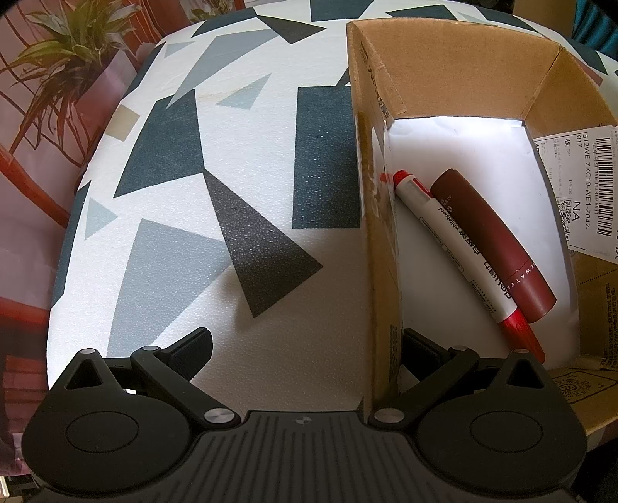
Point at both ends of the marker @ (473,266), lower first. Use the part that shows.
(537,366) and (395,173)
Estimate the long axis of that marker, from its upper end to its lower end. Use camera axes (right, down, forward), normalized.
x=0.53, y=0.77, z=-0.36
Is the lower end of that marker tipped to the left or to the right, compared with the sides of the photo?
To the right.
